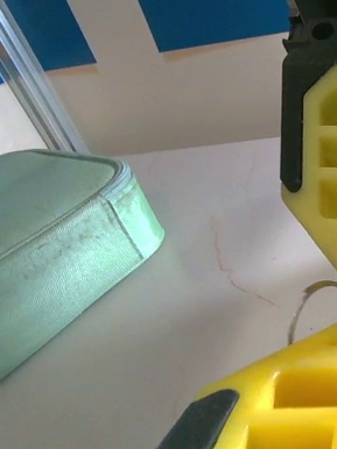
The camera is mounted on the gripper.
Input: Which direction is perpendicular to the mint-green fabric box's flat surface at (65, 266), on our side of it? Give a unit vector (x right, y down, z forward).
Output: x=0.62, y=0.15, z=-0.77
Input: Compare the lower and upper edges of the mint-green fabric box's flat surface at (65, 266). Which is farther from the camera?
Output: lower
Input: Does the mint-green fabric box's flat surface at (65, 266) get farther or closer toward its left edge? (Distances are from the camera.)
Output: closer
